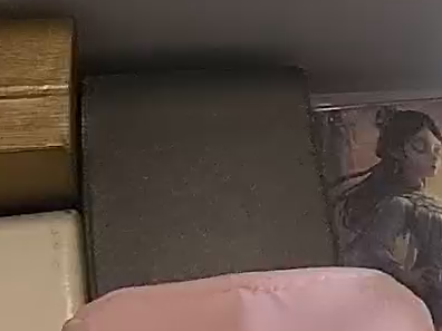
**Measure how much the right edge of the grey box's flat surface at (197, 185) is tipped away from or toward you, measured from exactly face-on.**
1 degree away from me

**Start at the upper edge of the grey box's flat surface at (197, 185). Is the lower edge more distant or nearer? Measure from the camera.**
nearer

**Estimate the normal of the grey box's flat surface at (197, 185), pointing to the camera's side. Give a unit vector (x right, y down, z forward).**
x=0.05, y=-0.49, z=-0.87

